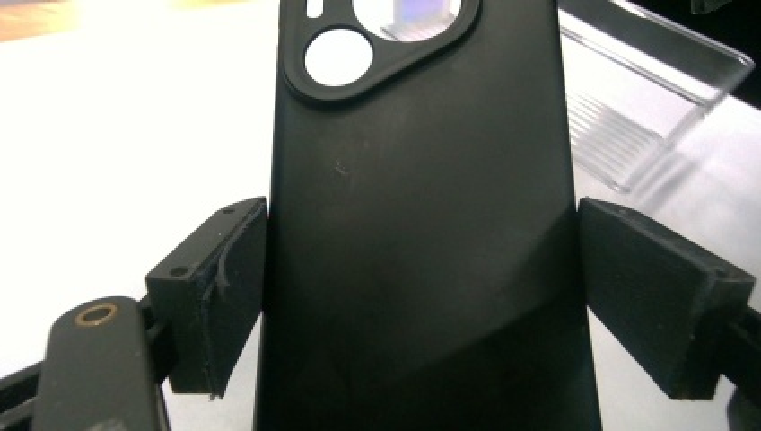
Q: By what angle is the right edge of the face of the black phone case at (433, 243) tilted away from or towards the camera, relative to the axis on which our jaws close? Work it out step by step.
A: Normal (right, down, forward): (-0.04, -0.20, -0.98)
Line between the fingertips: (1.00, 0.00, 0.00)
Result: towards the camera by 2°
